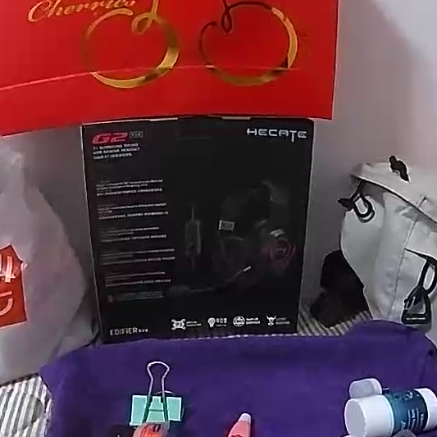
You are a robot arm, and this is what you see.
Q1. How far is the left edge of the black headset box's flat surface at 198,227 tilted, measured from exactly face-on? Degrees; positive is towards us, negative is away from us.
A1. 6

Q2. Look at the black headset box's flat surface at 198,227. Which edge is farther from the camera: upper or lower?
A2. lower

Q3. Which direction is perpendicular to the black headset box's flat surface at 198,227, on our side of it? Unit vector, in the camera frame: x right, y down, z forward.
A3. [0.13, 0.27, -0.95]

